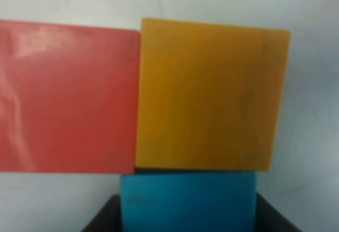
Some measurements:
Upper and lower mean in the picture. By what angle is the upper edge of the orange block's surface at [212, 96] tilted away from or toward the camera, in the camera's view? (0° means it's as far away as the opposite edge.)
5 degrees toward the camera
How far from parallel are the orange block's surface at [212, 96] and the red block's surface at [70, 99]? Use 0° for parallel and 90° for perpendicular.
1 degree
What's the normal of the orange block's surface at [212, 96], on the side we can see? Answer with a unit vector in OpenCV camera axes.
x=0.05, y=0.15, z=-0.99
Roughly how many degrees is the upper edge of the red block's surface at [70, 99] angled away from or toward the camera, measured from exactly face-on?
6 degrees toward the camera
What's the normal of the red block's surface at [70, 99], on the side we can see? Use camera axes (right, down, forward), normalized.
x=0.03, y=0.15, z=-0.99
